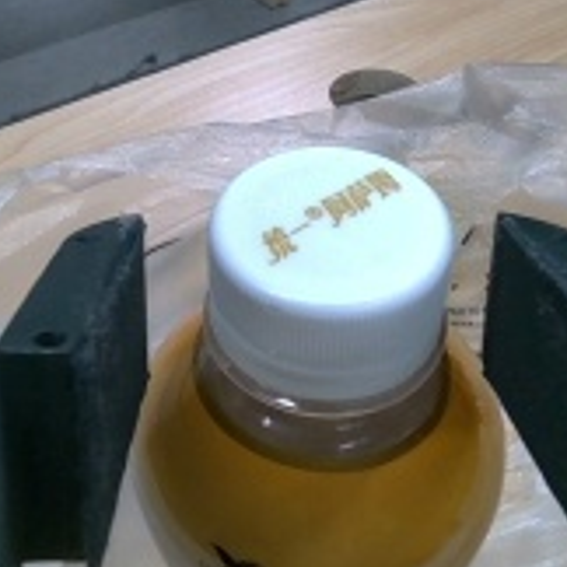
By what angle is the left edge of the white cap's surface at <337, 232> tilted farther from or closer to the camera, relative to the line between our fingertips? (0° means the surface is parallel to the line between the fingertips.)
Farther by 1°
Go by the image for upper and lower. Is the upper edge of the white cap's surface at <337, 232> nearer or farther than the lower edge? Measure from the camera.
Farther
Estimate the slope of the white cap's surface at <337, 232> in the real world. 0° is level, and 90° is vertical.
3°
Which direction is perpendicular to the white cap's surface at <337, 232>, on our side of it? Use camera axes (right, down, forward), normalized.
(0.03, -0.62, -0.78)
